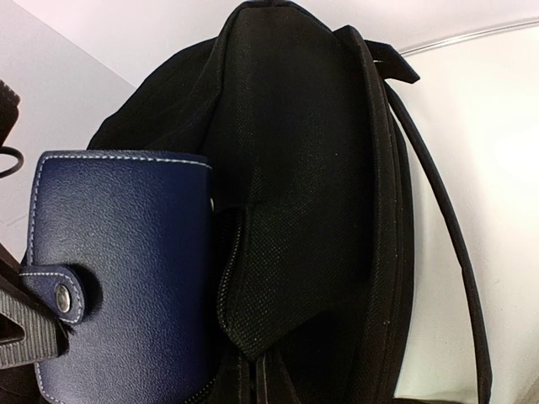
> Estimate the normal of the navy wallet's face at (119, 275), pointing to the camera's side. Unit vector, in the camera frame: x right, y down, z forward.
[0.09, -0.16, -0.98]
